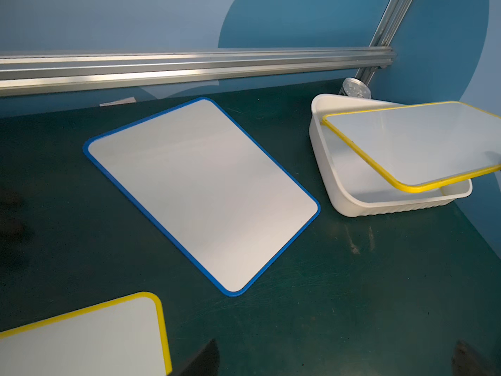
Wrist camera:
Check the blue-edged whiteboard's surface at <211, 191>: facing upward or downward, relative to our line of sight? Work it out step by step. Normal (right, down, forward): [0.08, -0.51, -0.86]
Result: Up.
